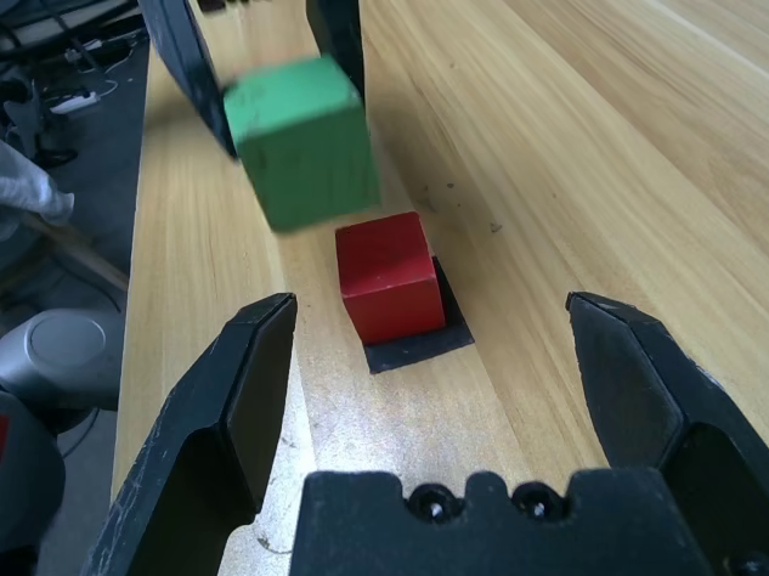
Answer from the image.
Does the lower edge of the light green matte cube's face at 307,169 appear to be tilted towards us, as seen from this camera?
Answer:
no
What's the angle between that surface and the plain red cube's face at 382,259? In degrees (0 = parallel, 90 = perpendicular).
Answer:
82 degrees
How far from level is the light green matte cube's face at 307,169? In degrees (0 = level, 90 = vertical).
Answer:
85 degrees
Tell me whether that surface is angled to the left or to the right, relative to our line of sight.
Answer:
right
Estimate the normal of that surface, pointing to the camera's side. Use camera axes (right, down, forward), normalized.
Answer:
x=0.25, y=0.69, z=-0.68
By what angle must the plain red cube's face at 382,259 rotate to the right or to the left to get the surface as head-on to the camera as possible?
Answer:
turn it right by 11 degrees
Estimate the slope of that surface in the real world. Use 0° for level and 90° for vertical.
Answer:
3 degrees
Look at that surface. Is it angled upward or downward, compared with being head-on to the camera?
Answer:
up
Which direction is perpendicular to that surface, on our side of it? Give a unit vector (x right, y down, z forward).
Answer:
x=-0.15, y=-0.55, z=-0.82
